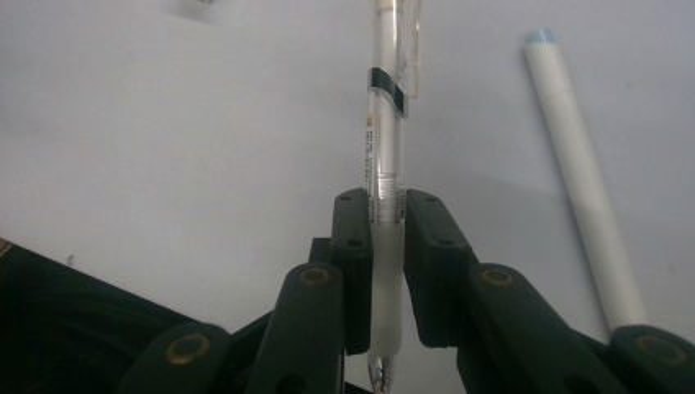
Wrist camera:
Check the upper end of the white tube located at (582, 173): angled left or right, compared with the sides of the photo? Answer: left
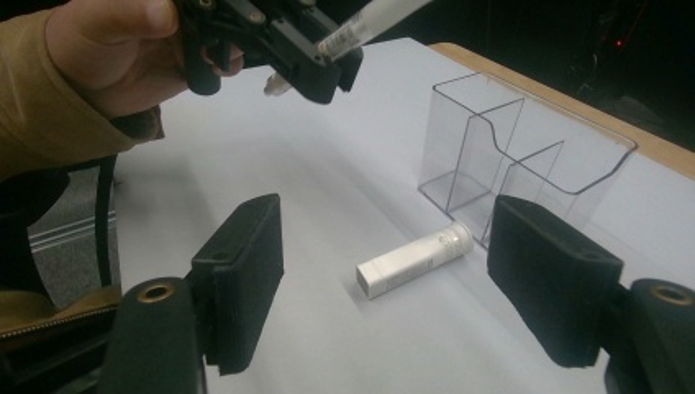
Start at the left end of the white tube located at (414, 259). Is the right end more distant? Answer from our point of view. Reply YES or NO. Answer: YES
